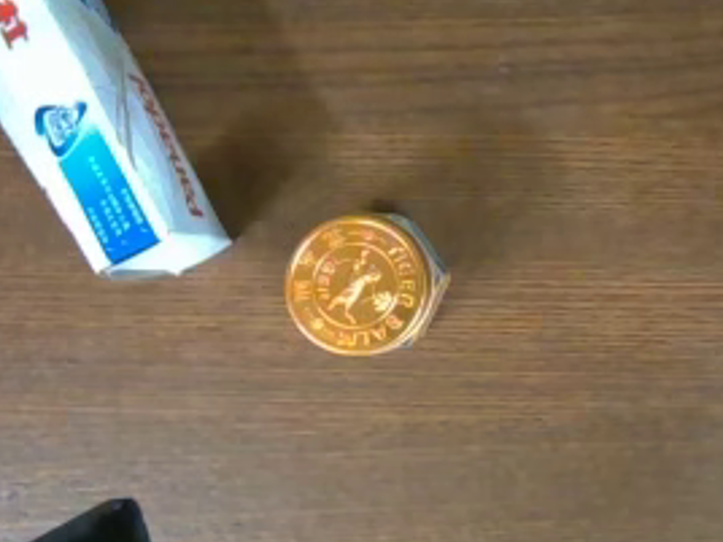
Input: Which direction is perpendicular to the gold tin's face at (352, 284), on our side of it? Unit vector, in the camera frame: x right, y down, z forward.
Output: (-0.21, 0.04, -0.98)
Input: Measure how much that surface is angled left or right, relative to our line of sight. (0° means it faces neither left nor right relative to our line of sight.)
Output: left by 13°
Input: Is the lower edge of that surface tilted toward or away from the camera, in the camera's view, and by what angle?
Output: away from the camera by 3°
